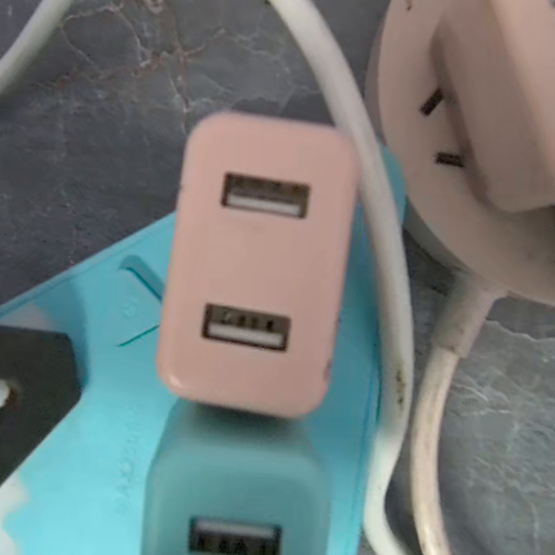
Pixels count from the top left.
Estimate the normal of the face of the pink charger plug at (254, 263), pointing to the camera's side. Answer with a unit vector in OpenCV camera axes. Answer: x=0.07, y=0.05, z=-1.00
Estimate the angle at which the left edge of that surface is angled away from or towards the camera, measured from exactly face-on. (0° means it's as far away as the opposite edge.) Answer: towards by 2°
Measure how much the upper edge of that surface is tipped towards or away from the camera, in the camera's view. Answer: towards by 2°
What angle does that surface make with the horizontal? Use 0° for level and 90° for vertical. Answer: 5°
